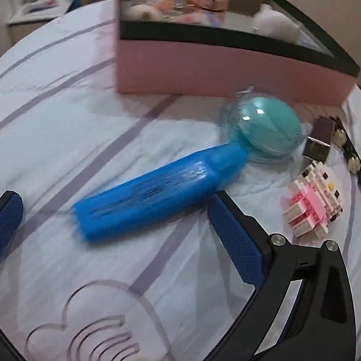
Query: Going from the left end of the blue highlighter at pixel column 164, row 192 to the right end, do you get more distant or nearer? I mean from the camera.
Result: More distant.
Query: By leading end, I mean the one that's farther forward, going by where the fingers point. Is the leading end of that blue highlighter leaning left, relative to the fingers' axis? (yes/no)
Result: No.
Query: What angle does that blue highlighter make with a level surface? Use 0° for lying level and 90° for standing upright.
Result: 4 degrees.
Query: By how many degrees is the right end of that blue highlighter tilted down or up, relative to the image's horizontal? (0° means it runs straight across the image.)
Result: 25 degrees up.
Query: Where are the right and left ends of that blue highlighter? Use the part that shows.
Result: column 245, row 149 and column 79, row 227
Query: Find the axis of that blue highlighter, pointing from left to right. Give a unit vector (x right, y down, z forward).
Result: [0.84, -0.39, 0.38]
